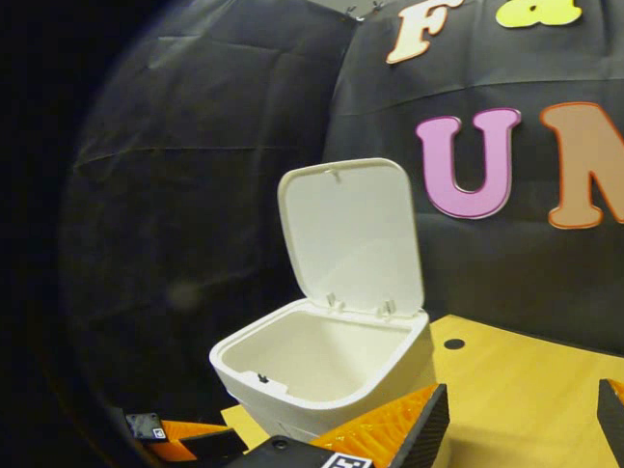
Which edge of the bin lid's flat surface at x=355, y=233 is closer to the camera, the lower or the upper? upper
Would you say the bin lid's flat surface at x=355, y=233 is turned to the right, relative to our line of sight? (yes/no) no
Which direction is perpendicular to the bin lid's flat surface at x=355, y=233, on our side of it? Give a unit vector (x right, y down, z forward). [-0.67, 0.30, -0.68]
